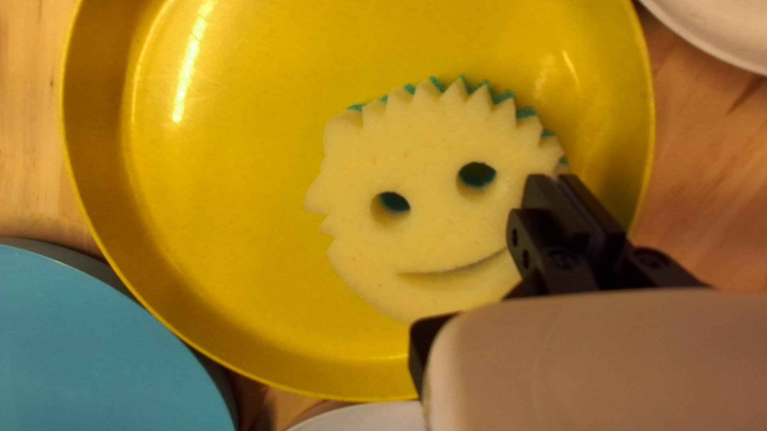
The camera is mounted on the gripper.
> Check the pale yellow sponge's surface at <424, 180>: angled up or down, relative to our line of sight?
Down.
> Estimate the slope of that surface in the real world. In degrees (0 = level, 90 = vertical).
6 degrees.
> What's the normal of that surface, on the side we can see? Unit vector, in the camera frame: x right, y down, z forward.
x=-0.14, y=0.33, z=-0.93
